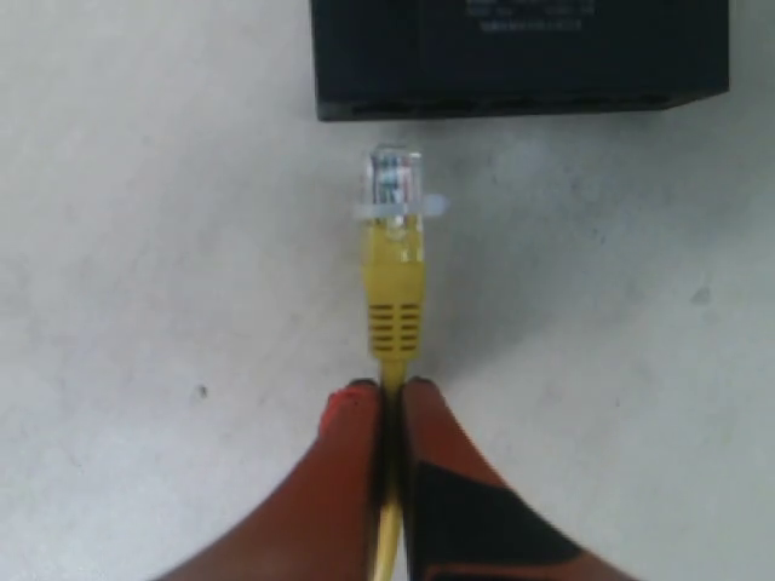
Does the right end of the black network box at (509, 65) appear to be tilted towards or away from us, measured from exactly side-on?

away

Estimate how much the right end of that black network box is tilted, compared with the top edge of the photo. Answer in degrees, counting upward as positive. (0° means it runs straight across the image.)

1

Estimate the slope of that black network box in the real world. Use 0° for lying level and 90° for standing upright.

1 degree

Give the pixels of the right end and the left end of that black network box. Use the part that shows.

(732, 60) and (315, 68)

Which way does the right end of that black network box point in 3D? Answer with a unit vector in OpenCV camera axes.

x=0.99, y=-0.06, z=0.11

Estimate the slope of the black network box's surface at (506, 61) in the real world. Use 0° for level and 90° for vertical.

2 degrees

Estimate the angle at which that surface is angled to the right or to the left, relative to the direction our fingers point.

right by 6 degrees

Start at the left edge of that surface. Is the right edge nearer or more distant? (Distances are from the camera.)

more distant

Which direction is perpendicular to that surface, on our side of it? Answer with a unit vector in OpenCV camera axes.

x=0.11, y=0.16, z=-0.98

